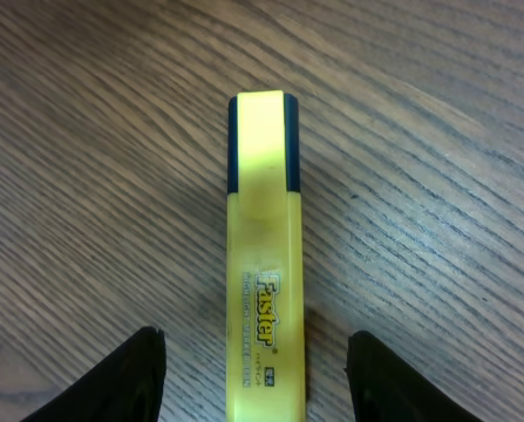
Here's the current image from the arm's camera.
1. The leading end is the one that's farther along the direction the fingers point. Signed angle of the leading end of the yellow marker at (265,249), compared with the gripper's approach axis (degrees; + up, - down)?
59
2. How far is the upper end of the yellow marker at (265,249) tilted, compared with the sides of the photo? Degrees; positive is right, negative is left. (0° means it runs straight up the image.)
-1
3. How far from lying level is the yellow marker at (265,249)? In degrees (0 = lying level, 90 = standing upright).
1°
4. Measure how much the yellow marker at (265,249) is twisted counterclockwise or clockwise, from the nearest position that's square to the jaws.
1° counterclockwise
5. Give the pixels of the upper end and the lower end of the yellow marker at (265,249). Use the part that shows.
(264,92) and (267,421)
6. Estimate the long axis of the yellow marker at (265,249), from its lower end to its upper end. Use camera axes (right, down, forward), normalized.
x=-0.01, y=-0.99, z=0.10
